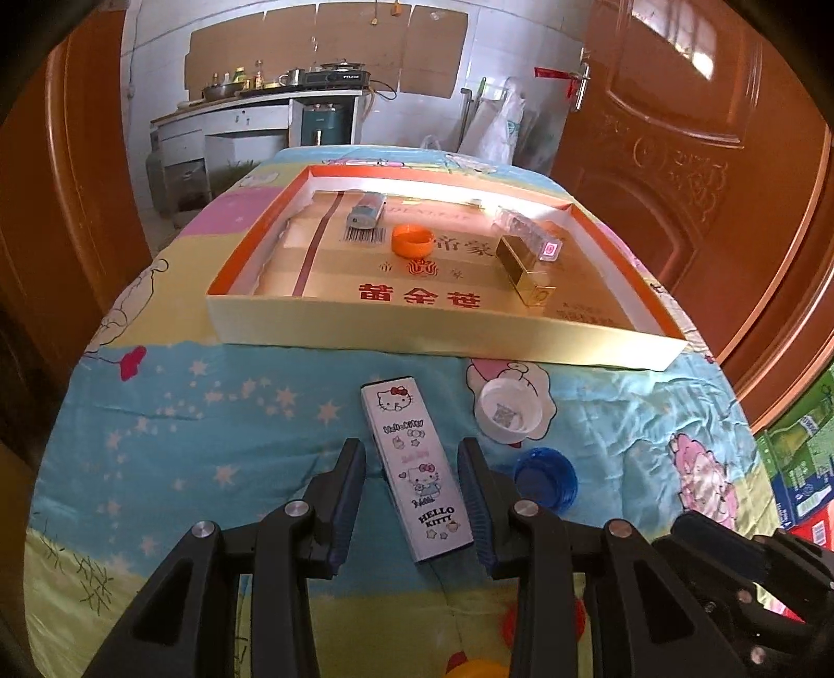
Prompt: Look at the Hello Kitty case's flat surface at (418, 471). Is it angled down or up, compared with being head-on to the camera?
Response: Up.

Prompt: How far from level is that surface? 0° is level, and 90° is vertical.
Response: 1°.

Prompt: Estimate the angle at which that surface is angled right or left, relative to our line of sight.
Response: Right by 8°.

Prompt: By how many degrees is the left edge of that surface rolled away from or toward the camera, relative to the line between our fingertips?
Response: Toward by 6°.

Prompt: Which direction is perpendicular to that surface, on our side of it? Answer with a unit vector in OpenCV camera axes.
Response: [0.13, -0.70, -0.71]

